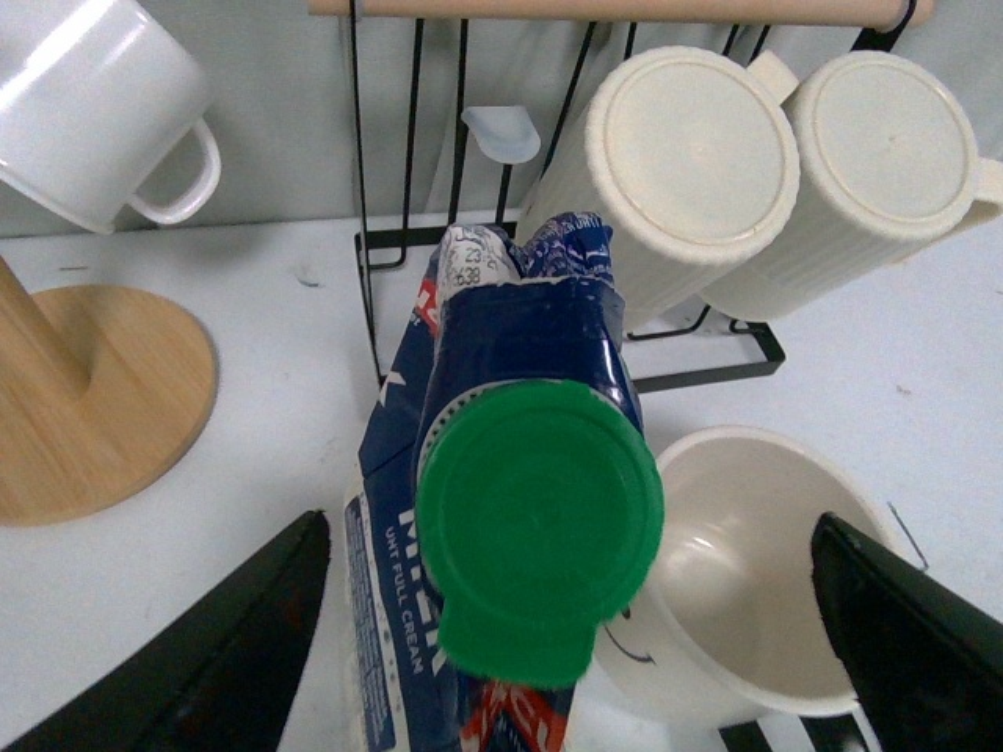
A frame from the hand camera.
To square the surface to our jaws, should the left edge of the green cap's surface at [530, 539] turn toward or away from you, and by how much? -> Turn it away from me by 1 degree
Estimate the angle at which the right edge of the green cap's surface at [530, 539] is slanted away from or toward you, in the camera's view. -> Away by 5 degrees
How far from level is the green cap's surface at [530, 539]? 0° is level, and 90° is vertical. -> 28 degrees
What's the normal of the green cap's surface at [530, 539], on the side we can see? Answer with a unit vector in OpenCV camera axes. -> x=0.04, y=-0.14, z=-0.99
